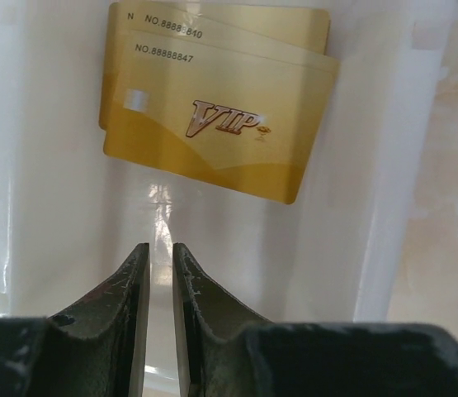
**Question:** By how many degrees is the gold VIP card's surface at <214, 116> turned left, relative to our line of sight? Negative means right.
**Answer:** 2

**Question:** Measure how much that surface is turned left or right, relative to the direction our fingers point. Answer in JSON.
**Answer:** {"direction": "left", "degrees": 12}

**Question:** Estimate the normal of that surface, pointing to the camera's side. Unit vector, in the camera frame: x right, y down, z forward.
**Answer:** x=0.01, y=0.15, z=-0.99

